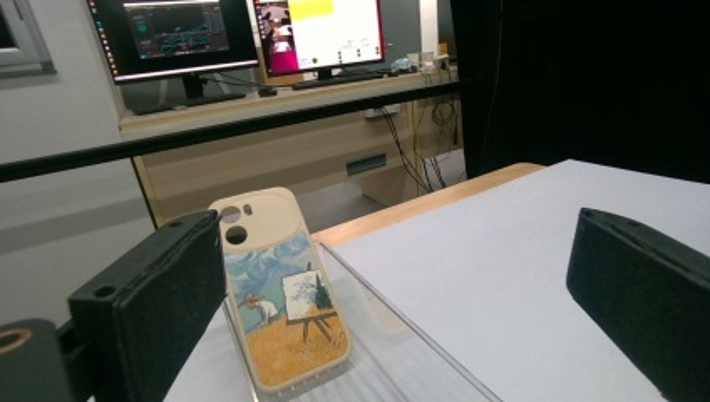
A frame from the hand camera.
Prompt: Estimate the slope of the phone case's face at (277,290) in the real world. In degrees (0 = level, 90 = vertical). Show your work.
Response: Normal (right, down, forward): (0.21, -0.51, -0.83)
Up: (-0.14, -0.92, -0.36)
Result: 42°

